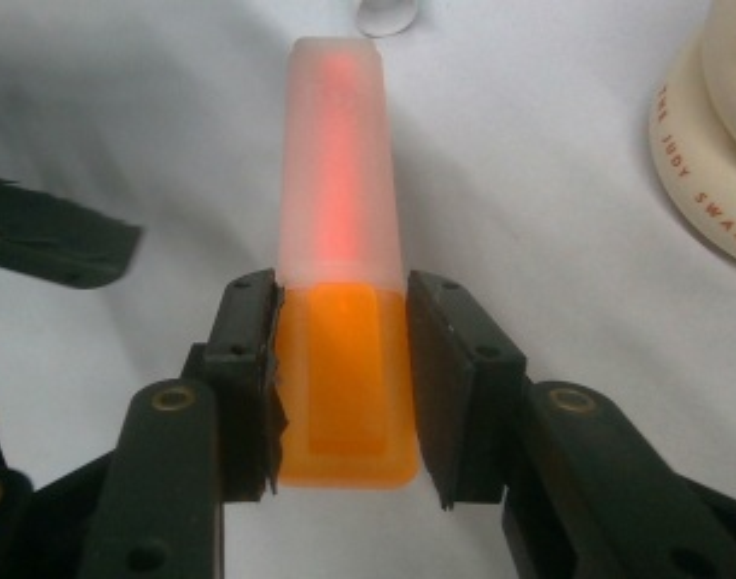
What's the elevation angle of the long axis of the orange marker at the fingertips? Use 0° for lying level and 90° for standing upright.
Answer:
9 degrees
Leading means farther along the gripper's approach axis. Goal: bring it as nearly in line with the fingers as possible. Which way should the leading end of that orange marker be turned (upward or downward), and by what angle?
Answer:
Turn it 43 degrees downward
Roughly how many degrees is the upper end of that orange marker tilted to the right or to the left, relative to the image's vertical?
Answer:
3 degrees to the left
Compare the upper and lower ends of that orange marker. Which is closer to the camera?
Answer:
The lower end
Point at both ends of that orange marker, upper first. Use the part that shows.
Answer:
(333, 36) and (355, 486)
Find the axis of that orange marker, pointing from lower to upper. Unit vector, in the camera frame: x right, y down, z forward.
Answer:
[-0.06, -0.87, 0.48]
